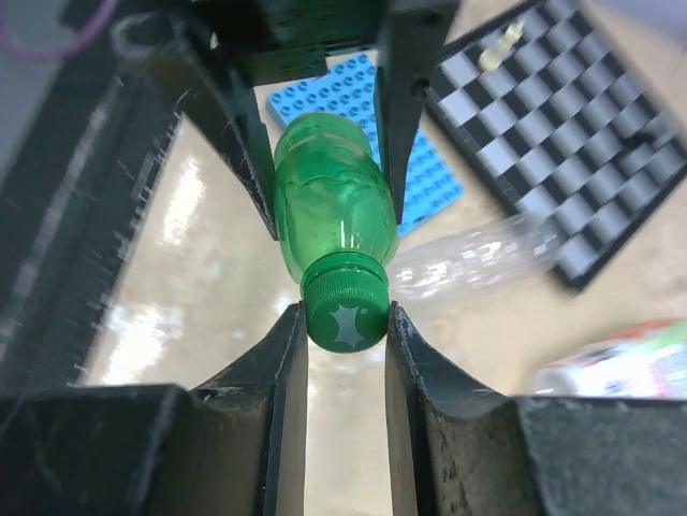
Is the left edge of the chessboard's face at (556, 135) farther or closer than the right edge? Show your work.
Normal (right, down, forward): (0.25, -0.25, -0.94)
Result: closer
